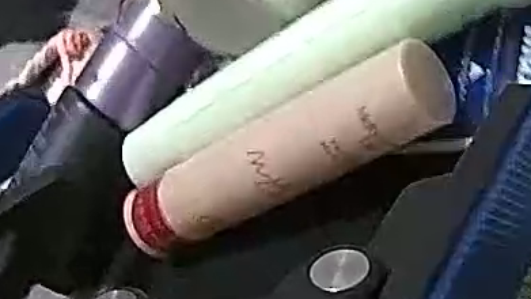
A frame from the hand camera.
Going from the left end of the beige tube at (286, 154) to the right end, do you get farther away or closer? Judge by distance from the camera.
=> Closer.
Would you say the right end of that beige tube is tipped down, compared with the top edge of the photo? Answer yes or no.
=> No.
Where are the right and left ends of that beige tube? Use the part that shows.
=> (445, 69) and (130, 238)
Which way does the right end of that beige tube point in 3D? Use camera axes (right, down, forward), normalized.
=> (0.68, -0.37, -0.63)
